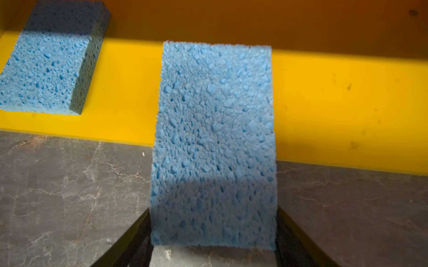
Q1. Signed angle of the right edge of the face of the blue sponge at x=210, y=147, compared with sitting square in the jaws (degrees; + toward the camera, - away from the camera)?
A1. 1

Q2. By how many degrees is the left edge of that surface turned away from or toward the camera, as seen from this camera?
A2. 0°

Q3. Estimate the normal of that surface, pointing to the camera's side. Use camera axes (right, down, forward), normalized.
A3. (0.02, -0.19, -0.98)

